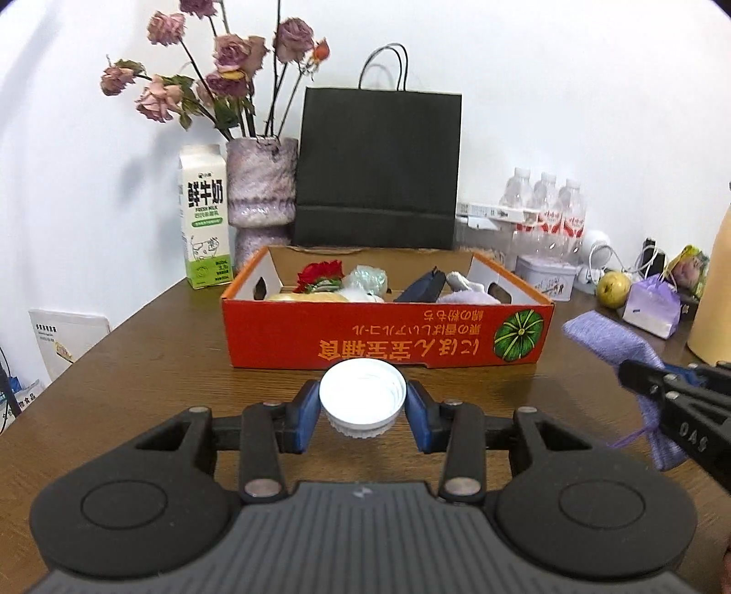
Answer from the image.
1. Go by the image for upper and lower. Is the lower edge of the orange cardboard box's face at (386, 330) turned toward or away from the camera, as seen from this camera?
away from the camera
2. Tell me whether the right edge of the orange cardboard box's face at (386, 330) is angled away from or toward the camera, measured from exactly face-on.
away from the camera
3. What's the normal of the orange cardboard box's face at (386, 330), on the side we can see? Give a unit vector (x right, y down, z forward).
[0.09, 0.39, -0.92]
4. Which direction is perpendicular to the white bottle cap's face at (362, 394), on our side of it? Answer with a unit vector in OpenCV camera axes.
[-0.02, -0.81, -0.58]
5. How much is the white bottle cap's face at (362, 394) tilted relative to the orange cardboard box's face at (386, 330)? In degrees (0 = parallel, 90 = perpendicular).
78°
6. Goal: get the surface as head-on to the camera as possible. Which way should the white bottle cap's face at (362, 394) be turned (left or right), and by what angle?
turn it 2° right
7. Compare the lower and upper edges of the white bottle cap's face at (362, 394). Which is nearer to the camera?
the lower edge
